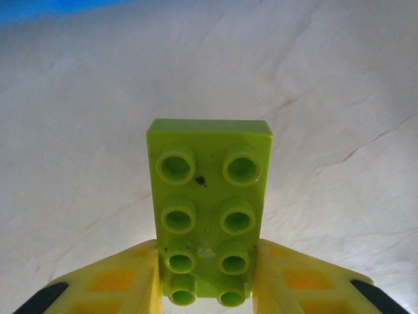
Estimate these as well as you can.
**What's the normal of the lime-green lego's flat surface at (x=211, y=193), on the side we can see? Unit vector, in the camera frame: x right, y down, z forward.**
[0.01, 0.37, -0.93]

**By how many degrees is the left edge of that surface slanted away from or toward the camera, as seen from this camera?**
1° toward the camera

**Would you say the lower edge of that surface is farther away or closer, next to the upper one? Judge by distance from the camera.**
farther away

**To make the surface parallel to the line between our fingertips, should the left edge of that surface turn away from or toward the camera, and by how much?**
0°

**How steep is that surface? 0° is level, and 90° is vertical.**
11°

